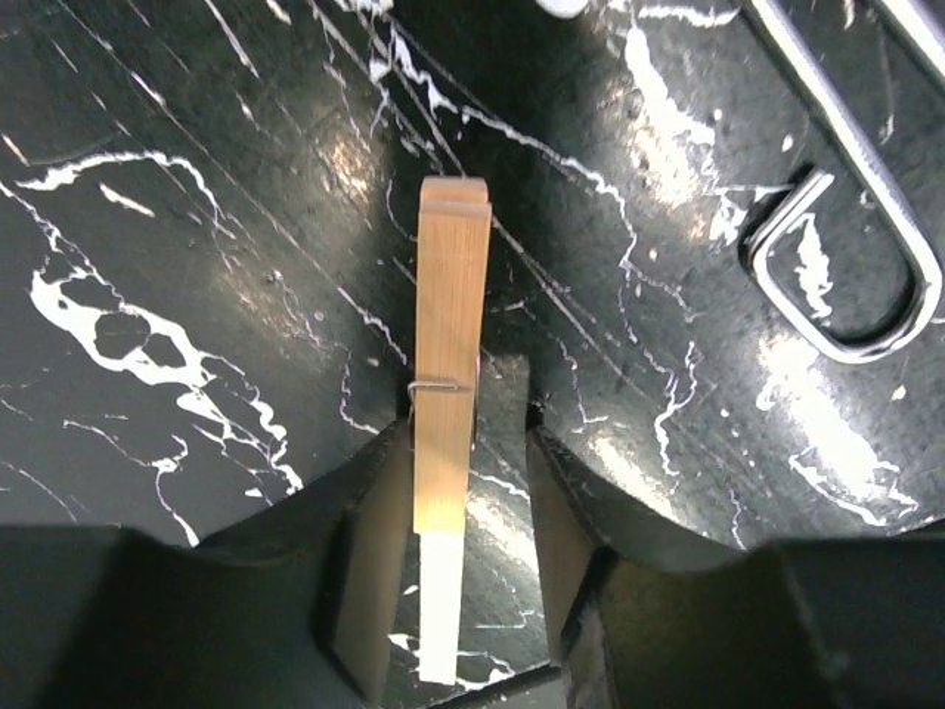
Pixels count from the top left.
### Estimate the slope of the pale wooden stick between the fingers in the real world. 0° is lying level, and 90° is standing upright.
4 degrees.

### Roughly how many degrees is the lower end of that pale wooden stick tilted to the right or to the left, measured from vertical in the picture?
2 degrees left.

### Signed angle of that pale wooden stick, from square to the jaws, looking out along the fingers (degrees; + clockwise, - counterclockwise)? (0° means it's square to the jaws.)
3

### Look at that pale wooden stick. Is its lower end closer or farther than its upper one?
Farther.

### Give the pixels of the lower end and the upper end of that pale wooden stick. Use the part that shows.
(433, 683) and (452, 179)

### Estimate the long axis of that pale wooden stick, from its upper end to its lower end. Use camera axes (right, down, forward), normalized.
x=-0.06, y=0.80, z=0.60

